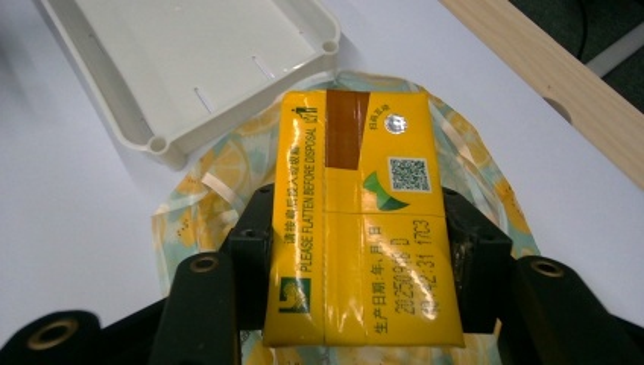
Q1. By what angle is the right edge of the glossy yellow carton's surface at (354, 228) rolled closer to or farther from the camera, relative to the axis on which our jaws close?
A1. 1 degree closer.

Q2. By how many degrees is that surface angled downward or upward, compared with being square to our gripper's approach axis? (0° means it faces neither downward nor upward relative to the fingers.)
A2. 41 degrees up.

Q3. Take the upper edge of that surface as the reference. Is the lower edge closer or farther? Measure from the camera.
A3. Closer.

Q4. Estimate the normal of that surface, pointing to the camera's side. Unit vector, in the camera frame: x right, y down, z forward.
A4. [0.00, -0.40, -0.92]

